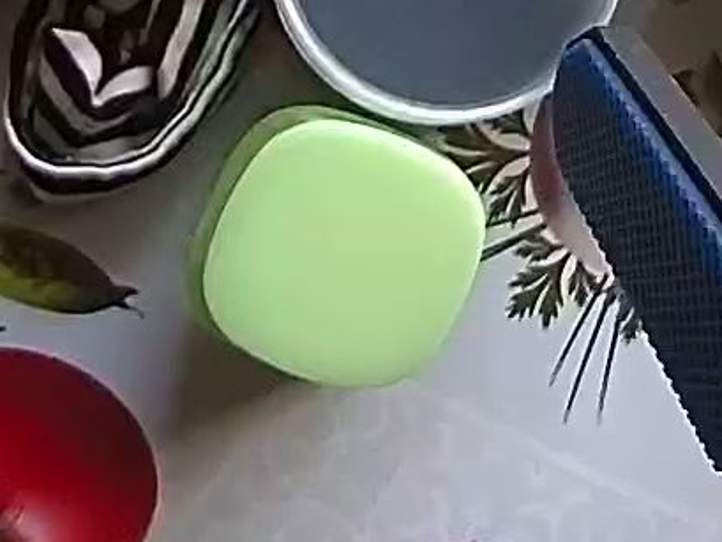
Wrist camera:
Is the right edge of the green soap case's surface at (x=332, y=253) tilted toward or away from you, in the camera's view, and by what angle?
5 degrees away
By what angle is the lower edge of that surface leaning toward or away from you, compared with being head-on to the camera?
4 degrees away
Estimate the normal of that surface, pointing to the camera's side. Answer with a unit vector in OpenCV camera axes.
(0.11, 0.09, -0.99)
